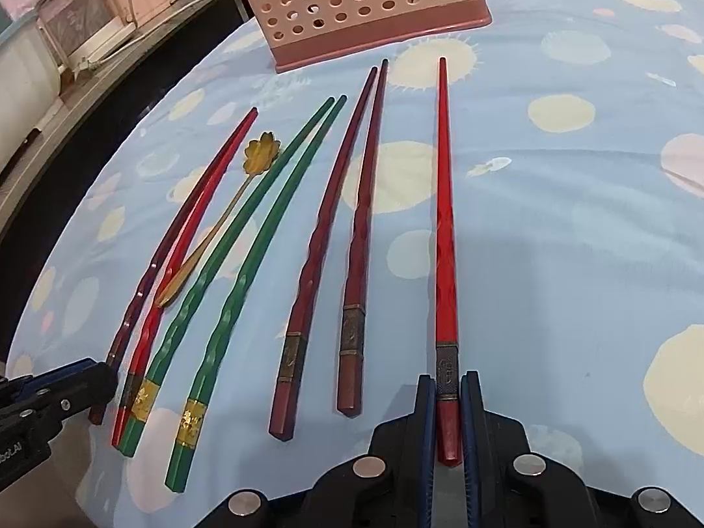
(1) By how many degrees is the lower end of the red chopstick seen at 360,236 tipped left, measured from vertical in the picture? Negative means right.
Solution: 6
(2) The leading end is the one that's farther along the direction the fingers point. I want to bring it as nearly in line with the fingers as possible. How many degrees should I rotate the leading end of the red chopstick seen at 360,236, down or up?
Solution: Turn it down by 43 deg
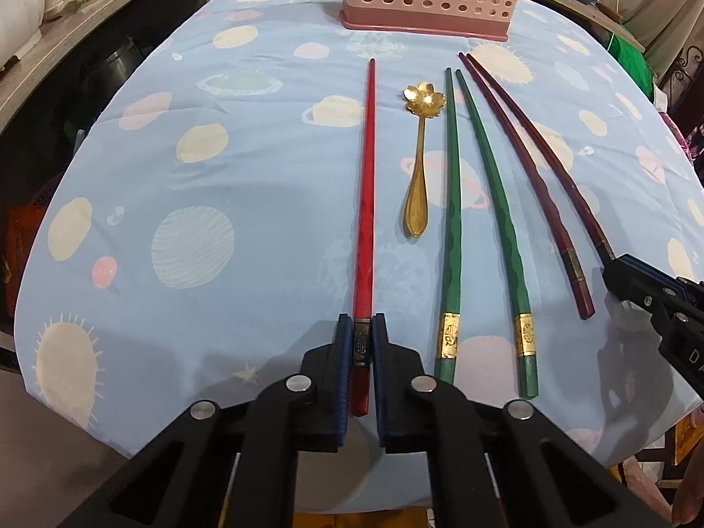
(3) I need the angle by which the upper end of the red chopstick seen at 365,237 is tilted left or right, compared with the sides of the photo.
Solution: Right by 2 deg
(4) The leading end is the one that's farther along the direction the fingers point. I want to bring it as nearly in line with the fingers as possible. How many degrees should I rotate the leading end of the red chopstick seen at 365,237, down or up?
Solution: Turn it down by 46 deg
